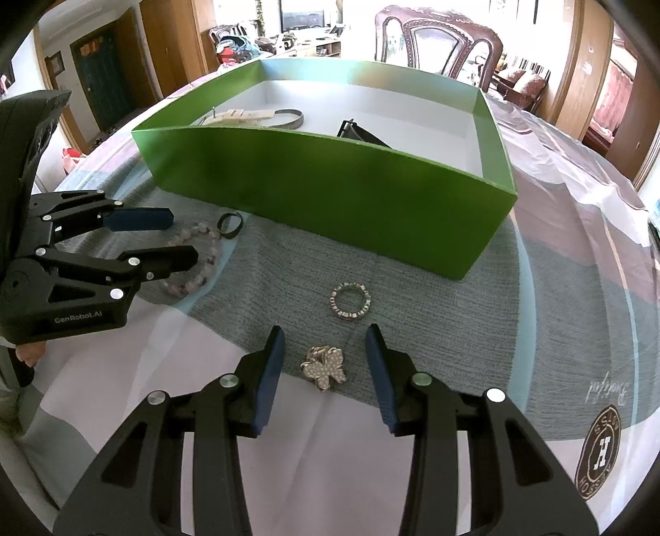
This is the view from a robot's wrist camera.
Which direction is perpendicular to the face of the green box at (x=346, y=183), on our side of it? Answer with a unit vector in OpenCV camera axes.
(-0.39, 0.79, -0.48)

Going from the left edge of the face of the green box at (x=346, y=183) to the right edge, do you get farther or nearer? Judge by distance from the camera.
Nearer

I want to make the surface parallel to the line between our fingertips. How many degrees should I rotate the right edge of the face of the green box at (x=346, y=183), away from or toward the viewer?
Turn it away from the viewer by 23 degrees

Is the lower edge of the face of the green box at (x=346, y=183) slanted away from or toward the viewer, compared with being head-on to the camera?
Away

